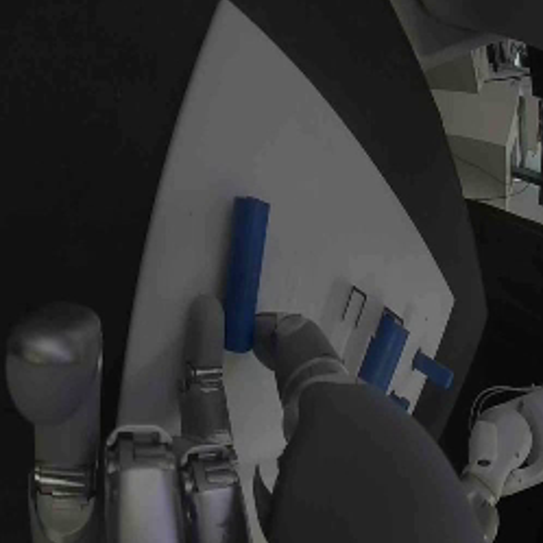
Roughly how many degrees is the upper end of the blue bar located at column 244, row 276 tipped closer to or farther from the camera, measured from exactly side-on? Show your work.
Ends: upper column 252, row 198; lower column 237, row 352
Axis, lower to upper (right, down, forward): [0.15, -0.97, -0.20]
Result: closer by 13 degrees
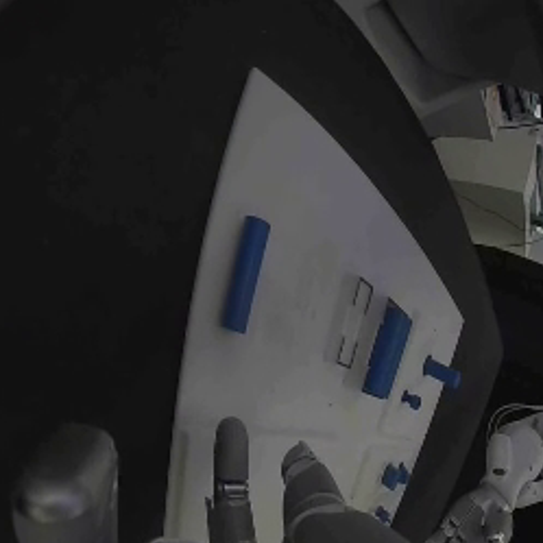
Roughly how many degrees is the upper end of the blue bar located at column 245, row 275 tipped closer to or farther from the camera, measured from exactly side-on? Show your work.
Ends: upper column 259, row 217; lower column 232, row 331
Axis, lower to upper (right, down, forward): [0.28, -0.95, 0.14]
Result: farther by 7 degrees
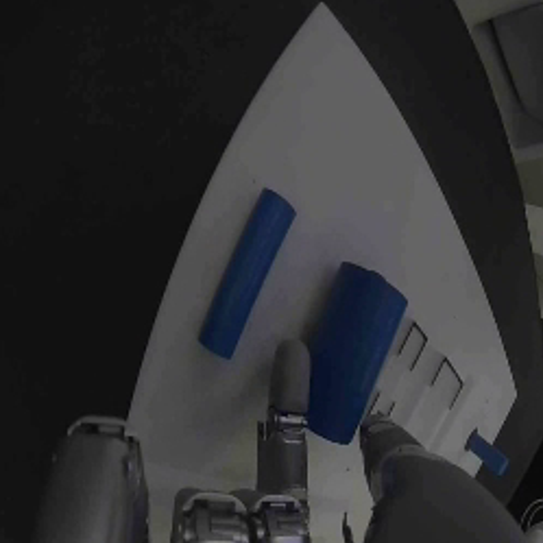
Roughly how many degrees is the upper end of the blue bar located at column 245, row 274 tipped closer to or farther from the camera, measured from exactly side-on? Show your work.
Ends: upper column 281, row 196; lower column 214, row 352
Axis, lower to upper (right, down, forward): [0.48, -0.88, 0.07]
Result: farther by 2 degrees
